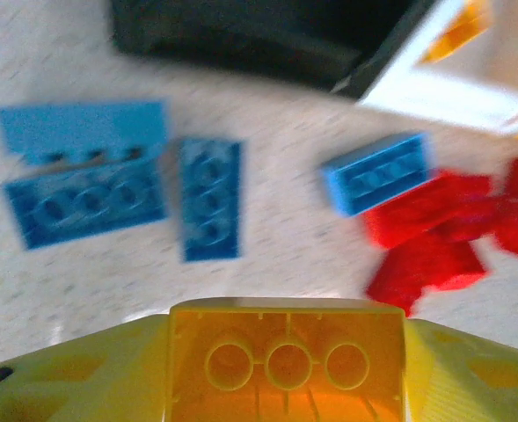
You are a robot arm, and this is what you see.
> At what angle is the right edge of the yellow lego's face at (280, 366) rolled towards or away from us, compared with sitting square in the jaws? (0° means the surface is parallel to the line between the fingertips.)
away from us by 5 degrees
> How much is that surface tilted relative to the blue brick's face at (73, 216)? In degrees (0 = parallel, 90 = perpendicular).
23 degrees
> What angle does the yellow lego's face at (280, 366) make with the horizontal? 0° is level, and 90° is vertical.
25 degrees
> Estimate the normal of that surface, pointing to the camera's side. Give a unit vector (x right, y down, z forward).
[0.00, -0.09, -1.00]
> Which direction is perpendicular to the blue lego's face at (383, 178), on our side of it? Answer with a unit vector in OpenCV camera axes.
[0.21, 0.15, -0.97]
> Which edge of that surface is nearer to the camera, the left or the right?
the left edge
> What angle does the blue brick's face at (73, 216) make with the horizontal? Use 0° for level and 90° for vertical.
2 degrees
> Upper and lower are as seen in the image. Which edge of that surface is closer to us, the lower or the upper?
the upper edge
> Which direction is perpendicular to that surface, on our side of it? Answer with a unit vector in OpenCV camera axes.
[0.27, 0.20, -0.94]
